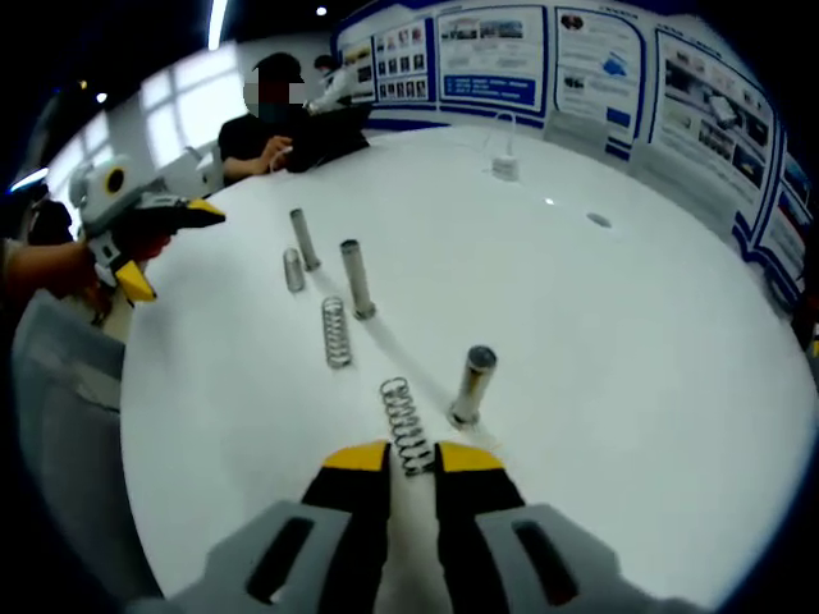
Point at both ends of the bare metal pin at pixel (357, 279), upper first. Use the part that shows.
(348, 240) and (366, 319)
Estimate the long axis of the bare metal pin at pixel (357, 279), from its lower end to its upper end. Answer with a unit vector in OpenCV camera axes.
x=-0.05, y=-0.70, z=-0.72
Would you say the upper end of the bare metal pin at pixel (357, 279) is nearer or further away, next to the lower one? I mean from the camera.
Nearer.
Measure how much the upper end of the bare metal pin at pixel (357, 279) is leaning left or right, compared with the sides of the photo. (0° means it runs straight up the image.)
Left by 13 deg.
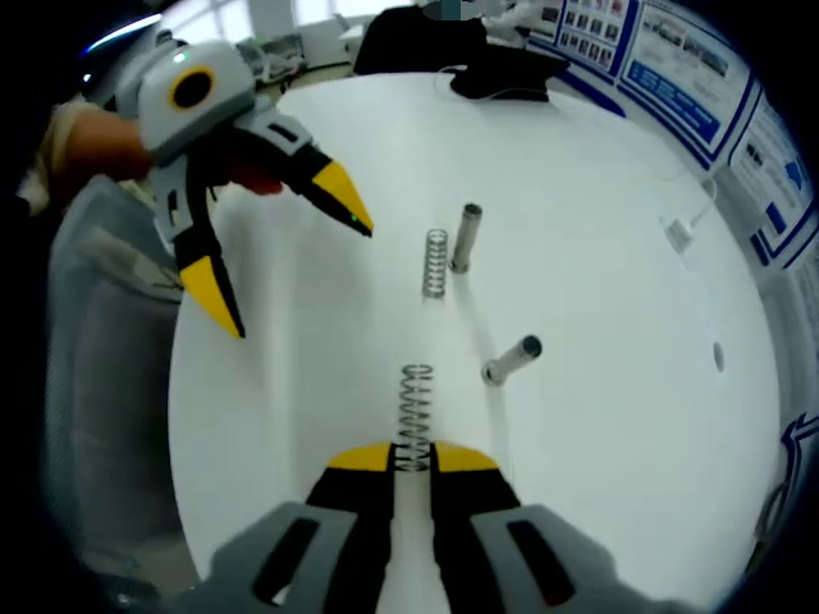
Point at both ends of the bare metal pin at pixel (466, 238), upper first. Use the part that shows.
(474, 204) and (457, 273)
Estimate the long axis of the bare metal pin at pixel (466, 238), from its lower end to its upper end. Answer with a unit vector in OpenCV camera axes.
x=-0.01, y=-0.44, z=-0.90
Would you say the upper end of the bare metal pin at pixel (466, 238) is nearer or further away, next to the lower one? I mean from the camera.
Nearer.
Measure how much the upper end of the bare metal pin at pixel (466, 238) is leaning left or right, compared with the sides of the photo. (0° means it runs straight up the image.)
Right by 14 deg.
